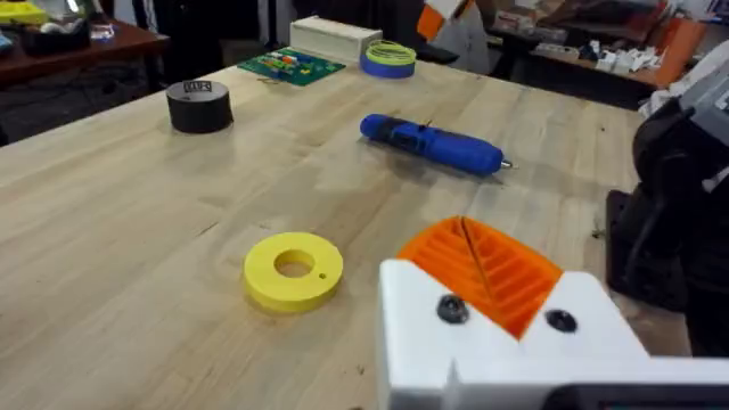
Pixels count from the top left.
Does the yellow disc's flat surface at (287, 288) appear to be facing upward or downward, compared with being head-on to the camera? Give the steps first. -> Normal (right, down, forward): (0.11, -0.80, -0.58)
Result: Up
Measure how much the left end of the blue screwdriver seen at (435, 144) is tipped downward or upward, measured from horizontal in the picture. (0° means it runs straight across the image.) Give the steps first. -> Ends: left (361, 121); right (512, 168)
Result: 17 degrees up
